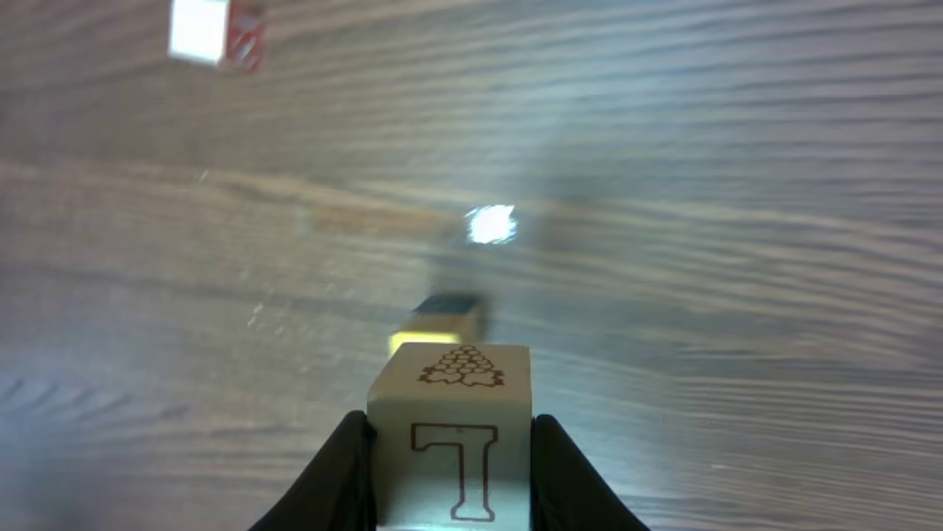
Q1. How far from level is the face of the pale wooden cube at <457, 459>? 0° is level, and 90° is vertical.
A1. 11 degrees

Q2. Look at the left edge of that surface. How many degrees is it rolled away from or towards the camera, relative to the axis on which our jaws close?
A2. Away from the camera by 5 degrees

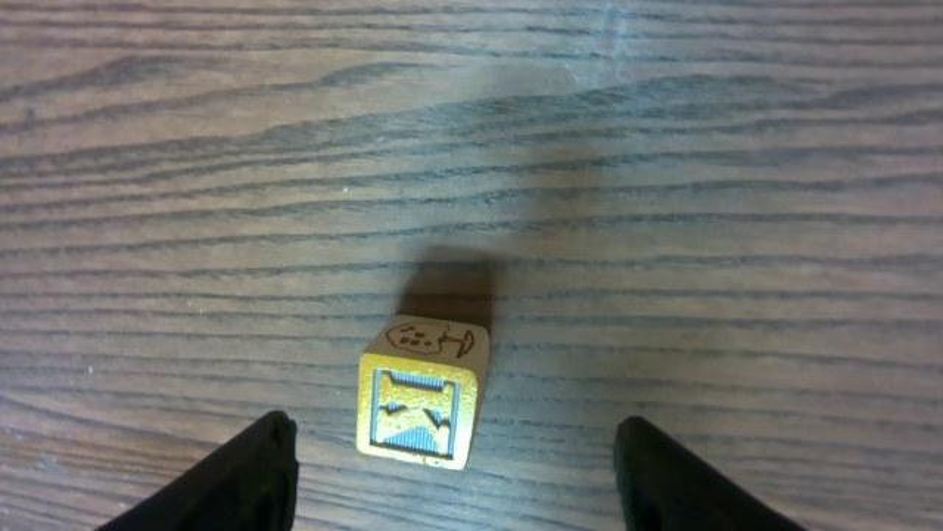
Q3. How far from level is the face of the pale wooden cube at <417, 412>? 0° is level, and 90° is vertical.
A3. 0 degrees

